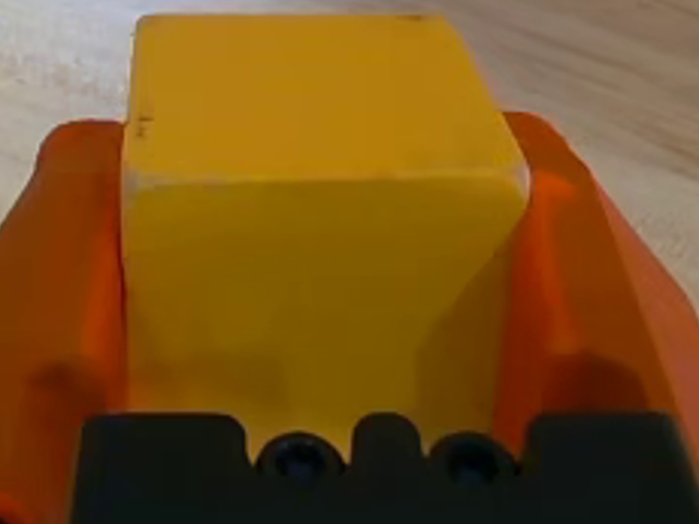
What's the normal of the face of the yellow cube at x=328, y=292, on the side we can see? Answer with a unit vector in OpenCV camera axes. (0.11, 0.57, -0.81)
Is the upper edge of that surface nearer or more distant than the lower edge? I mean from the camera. Nearer.
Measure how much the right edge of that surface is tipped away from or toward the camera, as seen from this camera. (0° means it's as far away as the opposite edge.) 7 degrees away from the camera.
